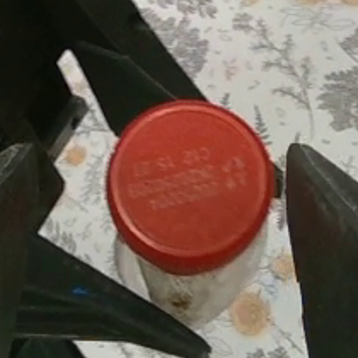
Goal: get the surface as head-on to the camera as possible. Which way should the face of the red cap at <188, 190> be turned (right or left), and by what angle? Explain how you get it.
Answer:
Normal (right, down, forward): x=-0.05, y=-0.24, z=-0.97
Result: turn it 2° right
